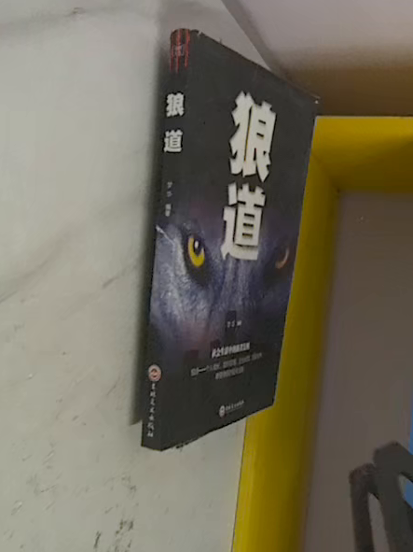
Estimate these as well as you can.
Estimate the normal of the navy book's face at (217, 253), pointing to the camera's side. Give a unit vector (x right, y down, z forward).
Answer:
(0.83, 0.12, -0.54)
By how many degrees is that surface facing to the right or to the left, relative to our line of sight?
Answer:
To the right by 58 degrees.
